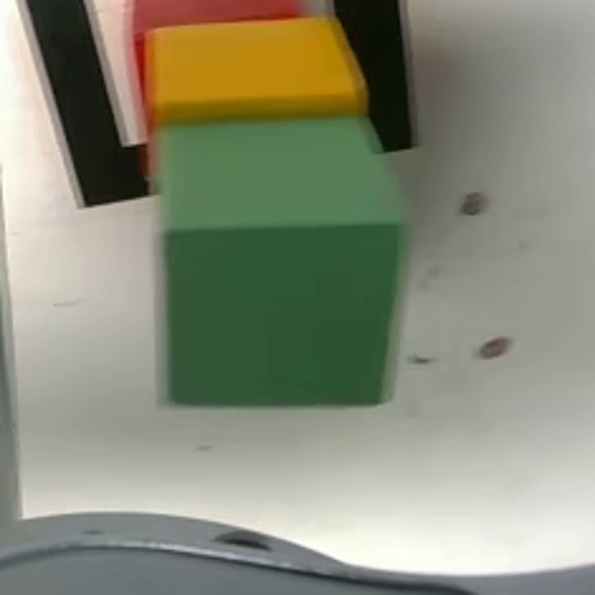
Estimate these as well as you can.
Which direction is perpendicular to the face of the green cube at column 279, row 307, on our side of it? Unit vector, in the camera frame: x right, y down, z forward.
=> [0.11, 0.58, -0.80]
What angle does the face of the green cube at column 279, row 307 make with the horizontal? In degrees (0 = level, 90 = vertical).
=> 2°
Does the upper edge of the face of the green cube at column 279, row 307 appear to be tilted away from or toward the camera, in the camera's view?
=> toward the camera
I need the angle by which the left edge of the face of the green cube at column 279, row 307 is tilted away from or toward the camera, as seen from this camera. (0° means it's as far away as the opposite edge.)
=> toward the camera by 7°
